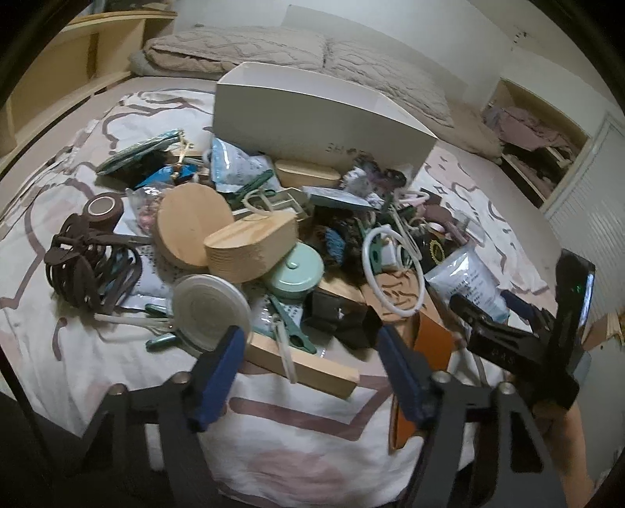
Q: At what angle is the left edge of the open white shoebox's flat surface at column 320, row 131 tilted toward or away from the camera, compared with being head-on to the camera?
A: Toward the camera by 3 deg.
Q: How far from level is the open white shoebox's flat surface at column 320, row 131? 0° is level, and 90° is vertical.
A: 89 deg.
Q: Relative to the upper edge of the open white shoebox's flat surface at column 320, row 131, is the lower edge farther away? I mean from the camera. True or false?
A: True.
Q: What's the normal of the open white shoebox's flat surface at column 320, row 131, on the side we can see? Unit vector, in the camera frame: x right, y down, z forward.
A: x=0.02, y=0.77, z=-0.64
